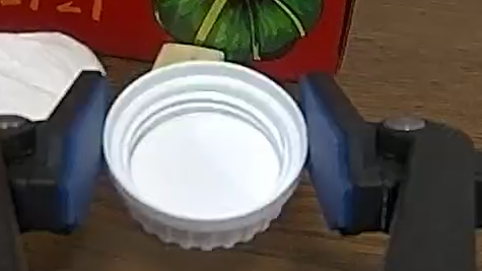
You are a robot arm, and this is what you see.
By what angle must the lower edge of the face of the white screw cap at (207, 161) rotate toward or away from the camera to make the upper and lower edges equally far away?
turn it 28 degrees away from the camera
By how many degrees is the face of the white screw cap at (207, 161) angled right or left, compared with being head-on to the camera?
1 degree right
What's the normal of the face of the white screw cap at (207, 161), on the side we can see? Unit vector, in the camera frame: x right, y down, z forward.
(0.05, -0.50, -0.86)
